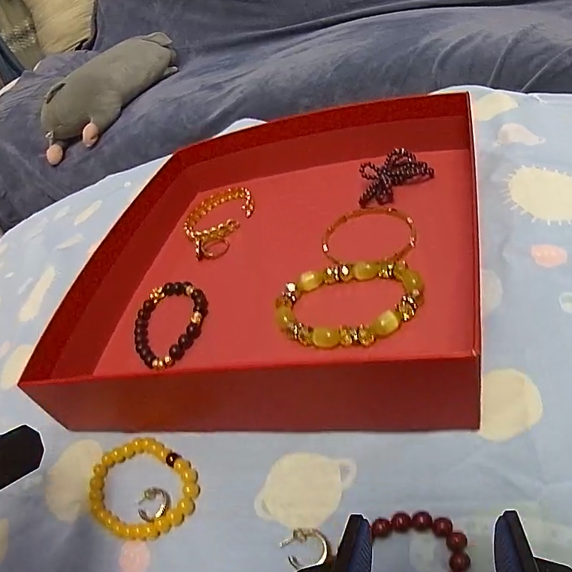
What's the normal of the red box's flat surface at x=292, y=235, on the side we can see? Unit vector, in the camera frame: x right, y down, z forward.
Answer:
x=-0.35, y=-0.71, z=-0.61
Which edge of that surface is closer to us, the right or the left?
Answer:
right
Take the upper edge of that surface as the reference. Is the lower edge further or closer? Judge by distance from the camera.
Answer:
closer
